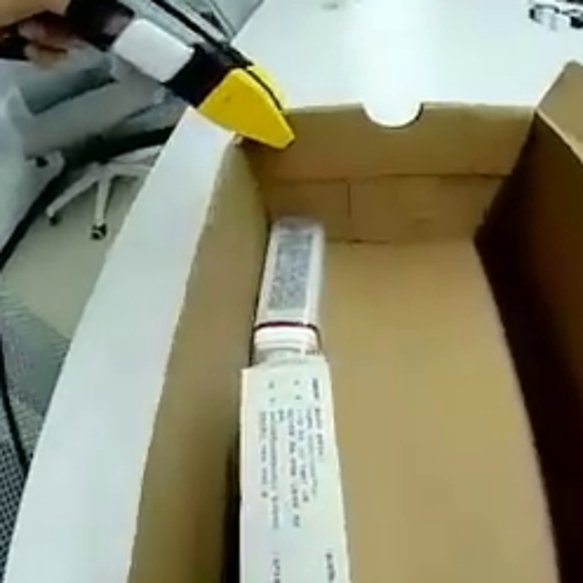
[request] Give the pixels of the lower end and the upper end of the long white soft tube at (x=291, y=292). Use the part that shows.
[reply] (x=283, y=367) and (x=299, y=218)
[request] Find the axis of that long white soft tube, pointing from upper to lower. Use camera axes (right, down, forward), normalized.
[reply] (-0.07, 0.69, -0.72)
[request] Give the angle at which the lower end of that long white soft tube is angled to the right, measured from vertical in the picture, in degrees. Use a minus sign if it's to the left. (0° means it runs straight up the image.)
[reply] -6
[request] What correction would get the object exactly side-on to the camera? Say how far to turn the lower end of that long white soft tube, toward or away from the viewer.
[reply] Turn it 47 deg away from the viewer.
